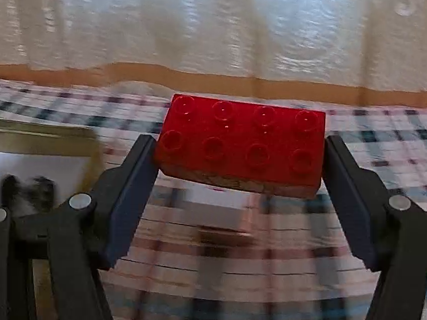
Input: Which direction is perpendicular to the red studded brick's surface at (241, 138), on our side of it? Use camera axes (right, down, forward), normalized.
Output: [-0.13, -0.33, -0.93]
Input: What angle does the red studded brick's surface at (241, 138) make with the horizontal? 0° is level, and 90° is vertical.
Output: 32 degrees
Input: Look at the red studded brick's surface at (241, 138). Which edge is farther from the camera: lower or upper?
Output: the upper edge
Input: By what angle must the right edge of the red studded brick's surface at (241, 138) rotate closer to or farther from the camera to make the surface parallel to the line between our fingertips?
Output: turn it farther from the camera by 4 degrees
